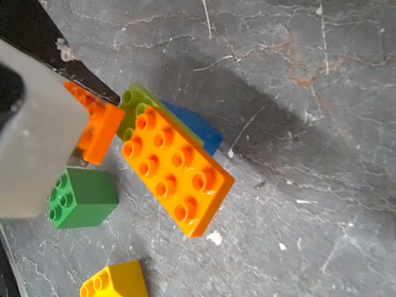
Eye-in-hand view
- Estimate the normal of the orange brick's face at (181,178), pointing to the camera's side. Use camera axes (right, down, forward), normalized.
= (-0.58, -0.12, -0.81)
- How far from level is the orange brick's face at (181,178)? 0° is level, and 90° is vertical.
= 2 deg
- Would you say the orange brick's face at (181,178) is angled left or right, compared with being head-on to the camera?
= left
